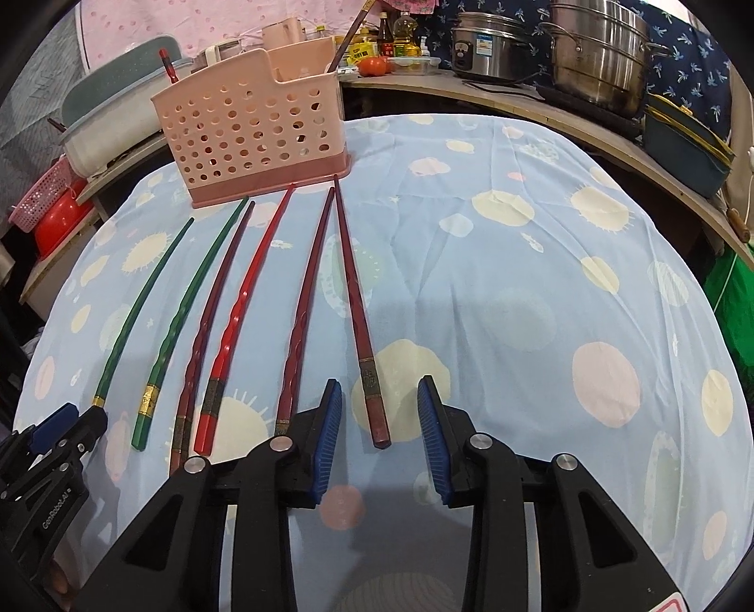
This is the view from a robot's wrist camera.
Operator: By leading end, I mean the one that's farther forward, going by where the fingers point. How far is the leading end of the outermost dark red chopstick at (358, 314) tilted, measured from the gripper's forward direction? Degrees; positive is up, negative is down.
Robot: 38
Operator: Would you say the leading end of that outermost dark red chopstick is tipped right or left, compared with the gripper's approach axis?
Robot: Left.
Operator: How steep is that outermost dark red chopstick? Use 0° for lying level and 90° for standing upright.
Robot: 0 degrees.
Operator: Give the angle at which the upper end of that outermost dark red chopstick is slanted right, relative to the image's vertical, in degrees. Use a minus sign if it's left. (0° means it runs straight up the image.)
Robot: -10
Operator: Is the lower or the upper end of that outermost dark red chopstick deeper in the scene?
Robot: Upper.
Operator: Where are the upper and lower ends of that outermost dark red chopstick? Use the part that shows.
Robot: (336, 179) and (383, 449)
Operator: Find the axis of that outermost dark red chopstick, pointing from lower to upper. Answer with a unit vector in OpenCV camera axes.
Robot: (-0.17, -0.76, 0.63)
